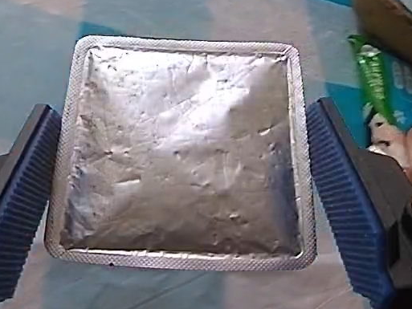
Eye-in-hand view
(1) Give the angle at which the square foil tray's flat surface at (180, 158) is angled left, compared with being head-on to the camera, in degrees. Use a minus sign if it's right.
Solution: 3
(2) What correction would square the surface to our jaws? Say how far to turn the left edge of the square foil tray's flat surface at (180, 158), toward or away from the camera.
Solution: Turn it toward the camera by 3°.
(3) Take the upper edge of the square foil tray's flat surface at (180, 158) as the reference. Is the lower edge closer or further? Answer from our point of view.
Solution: Closer.
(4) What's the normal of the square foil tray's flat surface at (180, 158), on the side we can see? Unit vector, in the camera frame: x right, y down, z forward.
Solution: (-0.01, -0.40, -0.91)
